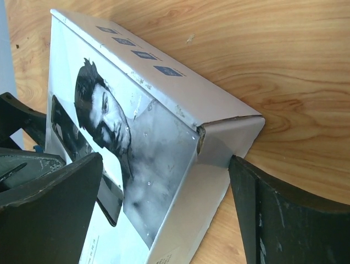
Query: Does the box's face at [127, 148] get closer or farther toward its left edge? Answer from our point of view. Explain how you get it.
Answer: Normal (right, down, forward): x=-0.71, y=0.13, z=-0.70
Result: farther
